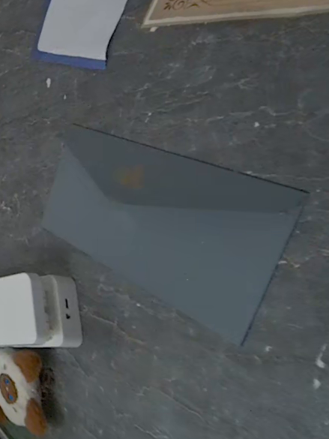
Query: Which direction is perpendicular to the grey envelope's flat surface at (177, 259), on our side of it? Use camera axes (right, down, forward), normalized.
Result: [-0.67, -0.04, -0.74]
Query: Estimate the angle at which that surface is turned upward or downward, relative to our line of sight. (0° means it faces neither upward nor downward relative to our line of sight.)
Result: 1° upward
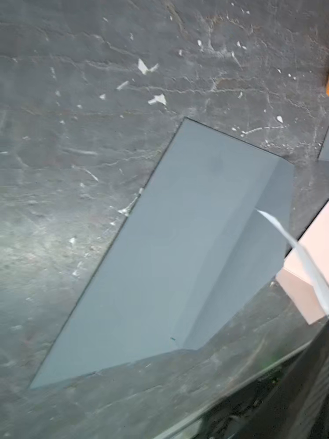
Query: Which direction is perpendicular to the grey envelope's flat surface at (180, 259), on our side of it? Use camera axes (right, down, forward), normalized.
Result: [0.42, 0.46, -0.79]
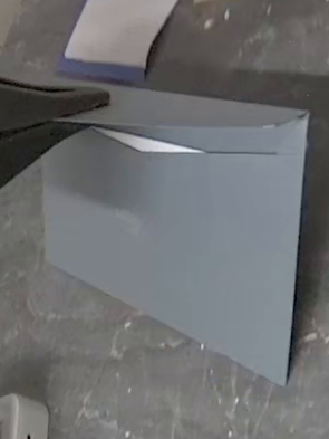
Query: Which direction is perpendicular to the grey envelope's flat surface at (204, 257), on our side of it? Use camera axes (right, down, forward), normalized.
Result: [-0.77, 0.21, -0.60]
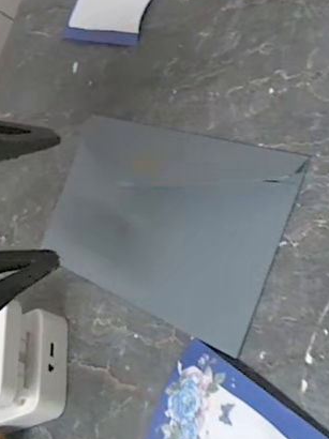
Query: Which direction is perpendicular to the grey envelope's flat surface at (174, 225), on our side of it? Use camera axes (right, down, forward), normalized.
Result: [-0.69, -0.31, -0.65]
